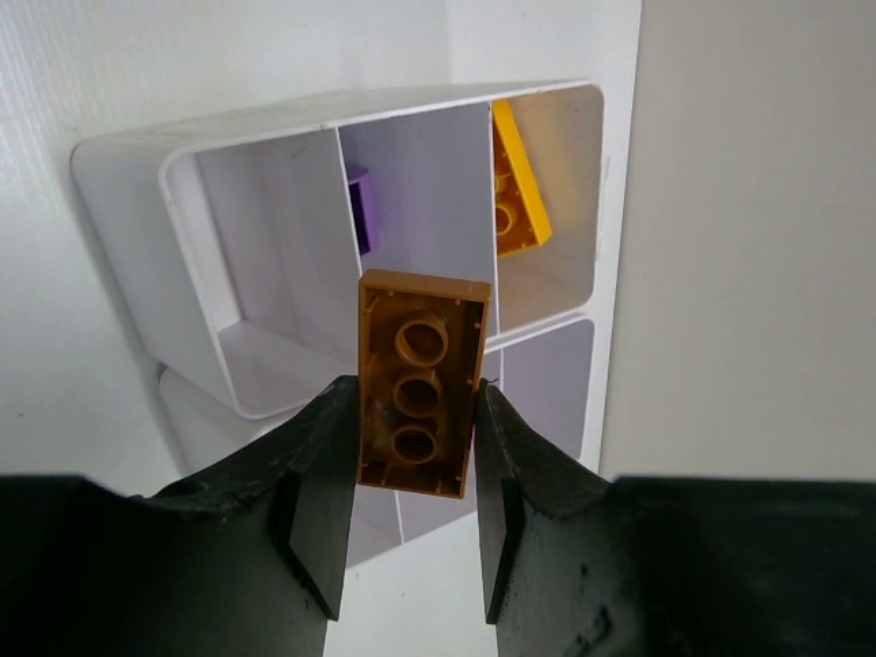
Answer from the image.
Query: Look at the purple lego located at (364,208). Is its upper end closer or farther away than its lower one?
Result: closer
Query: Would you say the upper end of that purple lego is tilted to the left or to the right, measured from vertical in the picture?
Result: left
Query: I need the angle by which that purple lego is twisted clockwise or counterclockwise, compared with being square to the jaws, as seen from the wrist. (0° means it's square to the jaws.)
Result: CCW by 8°
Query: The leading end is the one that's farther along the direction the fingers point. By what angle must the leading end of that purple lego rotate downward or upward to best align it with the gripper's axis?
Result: turn it down by 63°
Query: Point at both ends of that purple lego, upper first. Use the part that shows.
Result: (356,163) and (371,252)
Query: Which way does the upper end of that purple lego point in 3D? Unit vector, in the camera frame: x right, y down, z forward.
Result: (-0.11, -0.92, -0.38)
